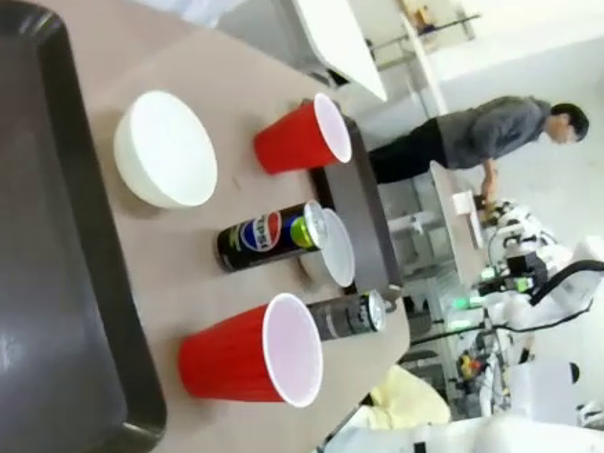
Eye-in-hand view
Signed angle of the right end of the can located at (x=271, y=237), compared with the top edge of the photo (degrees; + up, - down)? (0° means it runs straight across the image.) 16
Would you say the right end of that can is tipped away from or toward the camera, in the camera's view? toward
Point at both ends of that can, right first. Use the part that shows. (x=326, y=222) and (x=217, y=253)
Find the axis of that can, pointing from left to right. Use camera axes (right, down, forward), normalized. (0.88, -0.25, -0.41)
